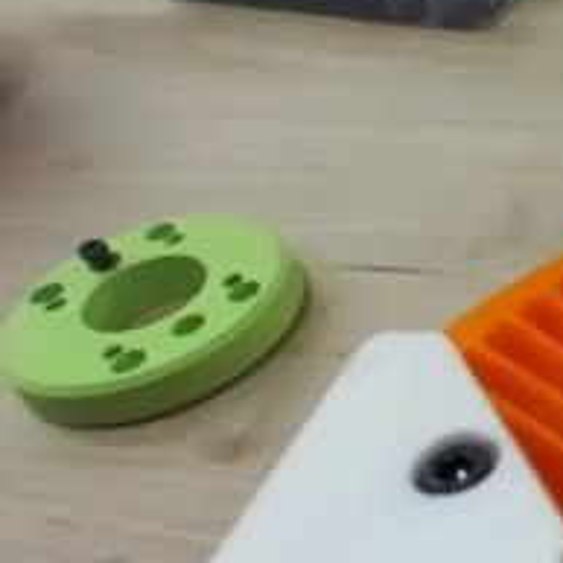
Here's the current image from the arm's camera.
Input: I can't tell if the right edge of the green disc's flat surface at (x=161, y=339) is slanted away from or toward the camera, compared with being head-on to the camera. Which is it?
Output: Toward the camera
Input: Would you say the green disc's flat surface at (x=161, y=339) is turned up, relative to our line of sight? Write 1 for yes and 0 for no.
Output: 1
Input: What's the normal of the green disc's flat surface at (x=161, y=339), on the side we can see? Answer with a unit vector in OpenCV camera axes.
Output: [-0.35, -0.72, -0.60]
